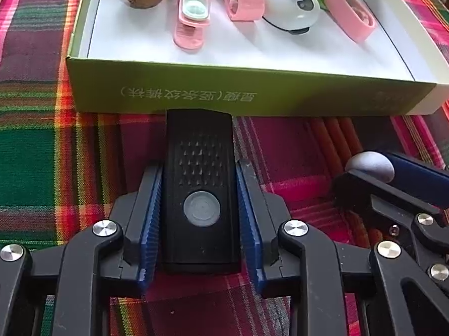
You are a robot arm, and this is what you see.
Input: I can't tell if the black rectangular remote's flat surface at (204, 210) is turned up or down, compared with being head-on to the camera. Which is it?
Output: Up.
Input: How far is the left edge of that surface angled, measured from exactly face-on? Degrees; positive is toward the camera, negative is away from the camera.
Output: 8
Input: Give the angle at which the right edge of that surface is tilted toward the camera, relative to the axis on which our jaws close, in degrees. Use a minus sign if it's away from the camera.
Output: -6
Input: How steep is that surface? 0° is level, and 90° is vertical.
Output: 7°.
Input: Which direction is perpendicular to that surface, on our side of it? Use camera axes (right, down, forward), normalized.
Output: [0.19, -0.30, -0.94]
